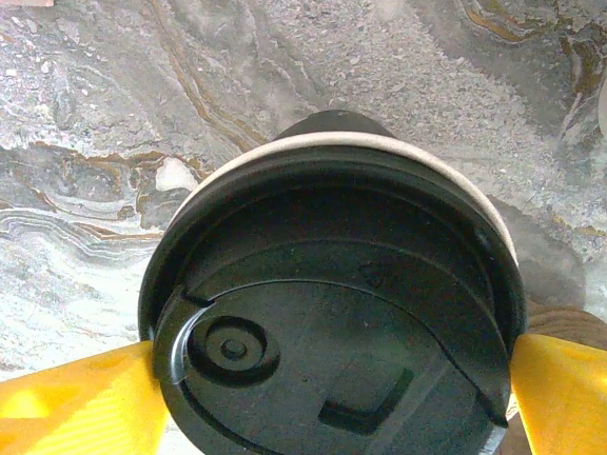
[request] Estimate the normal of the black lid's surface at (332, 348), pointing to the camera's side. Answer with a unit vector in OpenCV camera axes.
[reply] (-0.11, 0.43, -0.90)
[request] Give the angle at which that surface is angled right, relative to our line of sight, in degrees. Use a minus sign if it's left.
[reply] -4
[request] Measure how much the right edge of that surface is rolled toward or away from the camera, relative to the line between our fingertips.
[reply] 2 deg toward the camera.
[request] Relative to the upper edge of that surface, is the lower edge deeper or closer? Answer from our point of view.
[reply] Deeper.
